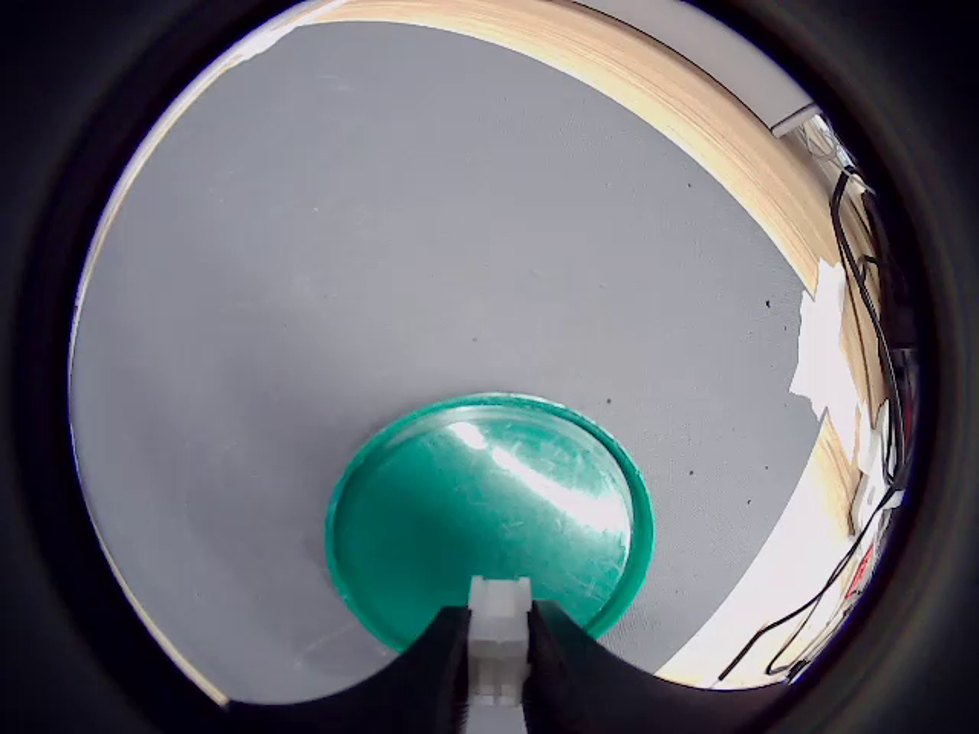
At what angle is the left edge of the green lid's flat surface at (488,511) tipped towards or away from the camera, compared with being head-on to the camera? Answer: 4° towards
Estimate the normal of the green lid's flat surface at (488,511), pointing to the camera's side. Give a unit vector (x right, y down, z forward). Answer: [0.06, -0.04, -1.00]
